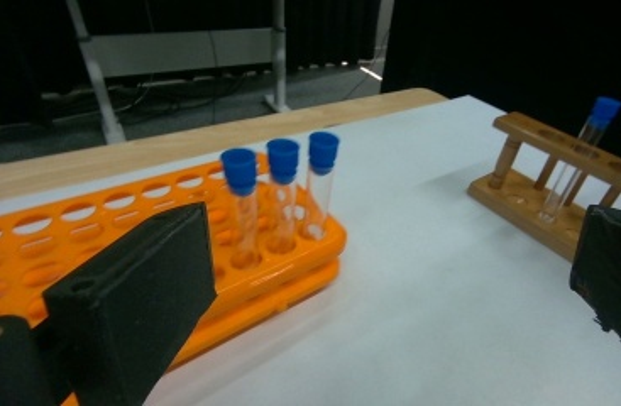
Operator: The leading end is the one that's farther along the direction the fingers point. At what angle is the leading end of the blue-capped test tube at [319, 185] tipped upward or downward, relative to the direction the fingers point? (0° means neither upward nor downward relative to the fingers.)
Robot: 66 deg down
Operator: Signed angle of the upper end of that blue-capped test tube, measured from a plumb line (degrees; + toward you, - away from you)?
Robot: 4
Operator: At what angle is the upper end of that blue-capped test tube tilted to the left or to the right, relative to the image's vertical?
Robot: 8 deg right
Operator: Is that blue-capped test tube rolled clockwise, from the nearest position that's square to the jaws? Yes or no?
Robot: yes
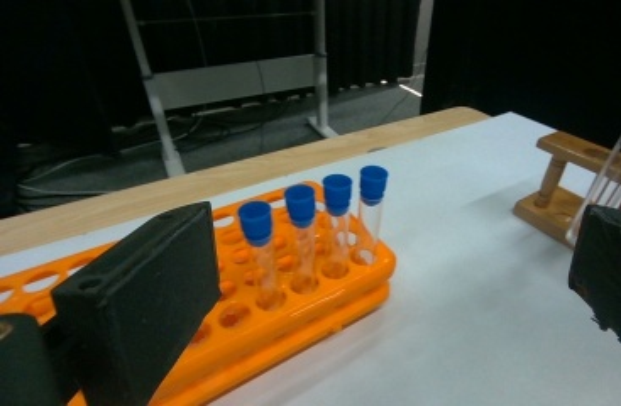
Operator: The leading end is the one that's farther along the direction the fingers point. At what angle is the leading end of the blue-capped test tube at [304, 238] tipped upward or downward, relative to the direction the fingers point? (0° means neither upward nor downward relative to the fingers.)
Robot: 68 deg down
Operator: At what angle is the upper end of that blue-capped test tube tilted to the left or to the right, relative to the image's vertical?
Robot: 4 deg left
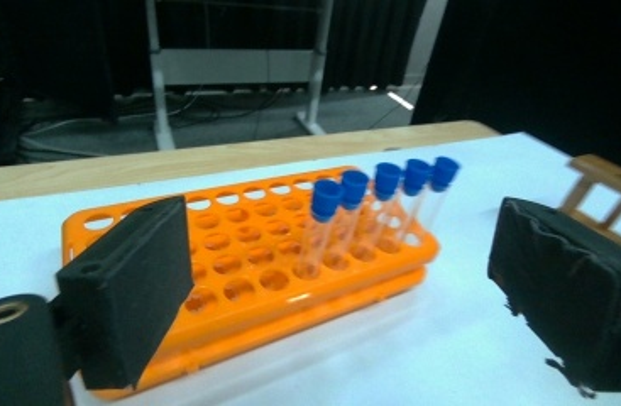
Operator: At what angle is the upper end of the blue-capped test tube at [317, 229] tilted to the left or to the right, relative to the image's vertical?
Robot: 15 deg right
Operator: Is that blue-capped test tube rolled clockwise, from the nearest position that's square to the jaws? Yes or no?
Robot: yes
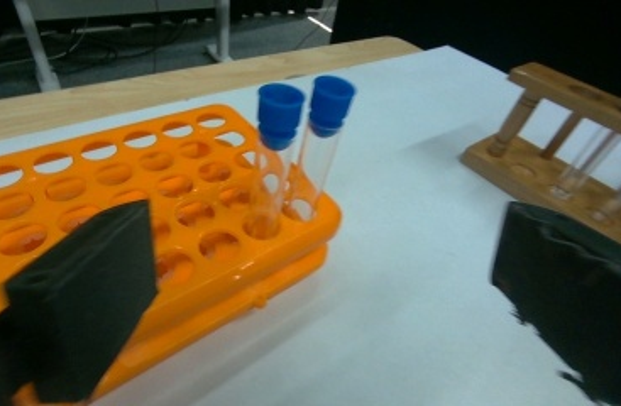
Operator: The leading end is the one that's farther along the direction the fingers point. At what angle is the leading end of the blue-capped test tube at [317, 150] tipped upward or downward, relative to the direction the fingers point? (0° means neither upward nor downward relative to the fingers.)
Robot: 59 deg down
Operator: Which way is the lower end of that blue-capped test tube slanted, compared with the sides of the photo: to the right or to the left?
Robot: left
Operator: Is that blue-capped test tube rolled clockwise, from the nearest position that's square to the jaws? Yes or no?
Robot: yes
